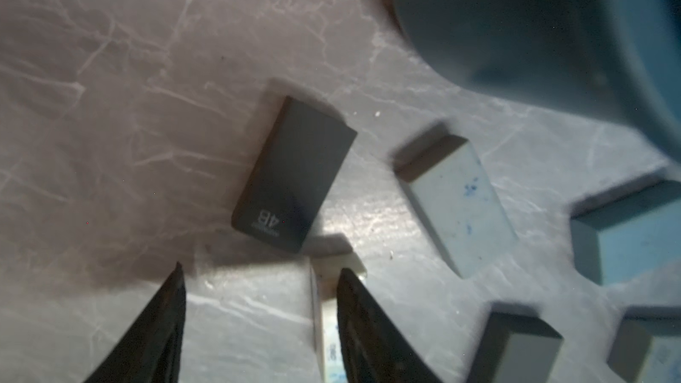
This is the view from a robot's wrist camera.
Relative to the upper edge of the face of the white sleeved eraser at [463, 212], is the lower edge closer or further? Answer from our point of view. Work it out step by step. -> Normal (right, down, forward): (0.31, 0.40, -0.86)
Result: Further.
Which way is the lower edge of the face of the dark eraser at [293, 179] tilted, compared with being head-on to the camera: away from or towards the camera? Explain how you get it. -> Normal (right, down, forward): (0.33, 0.37, -0.87)
Result: Away.
